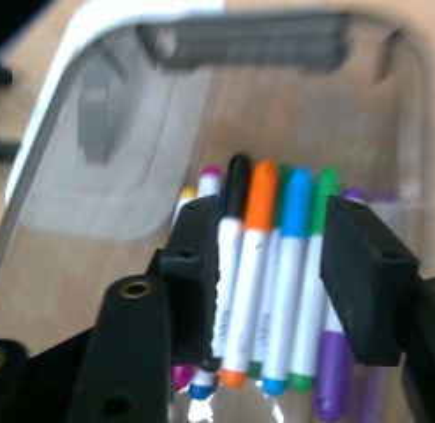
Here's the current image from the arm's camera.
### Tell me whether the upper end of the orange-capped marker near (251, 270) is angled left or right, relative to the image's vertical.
Right

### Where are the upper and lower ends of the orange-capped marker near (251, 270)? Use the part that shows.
(268, 161) and (232, 387)

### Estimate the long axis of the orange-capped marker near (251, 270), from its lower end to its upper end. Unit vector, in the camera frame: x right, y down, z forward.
x=0.18, y=-0.97, z=0.19

